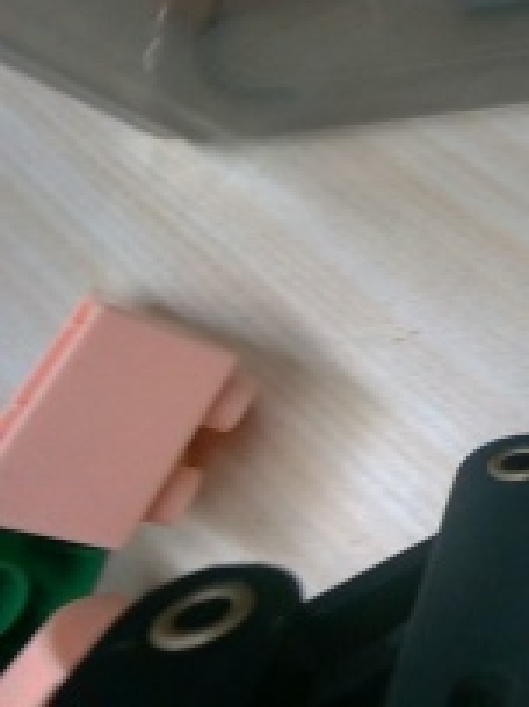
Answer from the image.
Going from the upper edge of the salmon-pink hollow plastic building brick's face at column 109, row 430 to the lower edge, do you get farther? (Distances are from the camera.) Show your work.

Normal (right, down, forward): (0.17, 0.13, -0.98)
Result: yes

